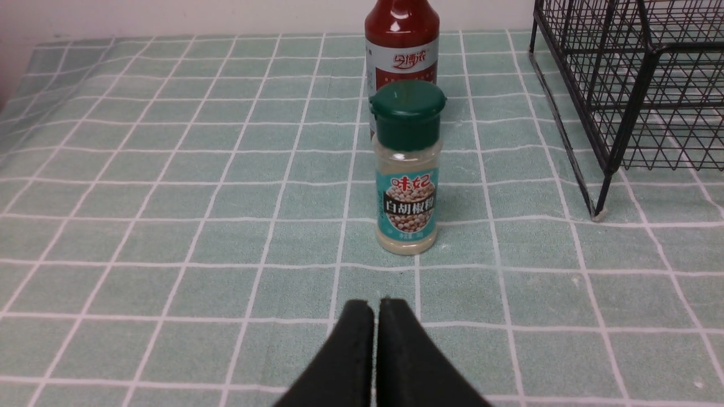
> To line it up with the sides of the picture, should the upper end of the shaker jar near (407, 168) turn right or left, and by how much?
Turn it 1° left
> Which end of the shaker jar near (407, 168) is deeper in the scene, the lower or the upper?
Lower
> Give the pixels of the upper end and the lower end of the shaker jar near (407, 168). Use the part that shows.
(409, 79) and (405, 254)
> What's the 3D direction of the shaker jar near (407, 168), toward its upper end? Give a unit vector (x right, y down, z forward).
x=-0.04, y=-0.77, z=-0.64
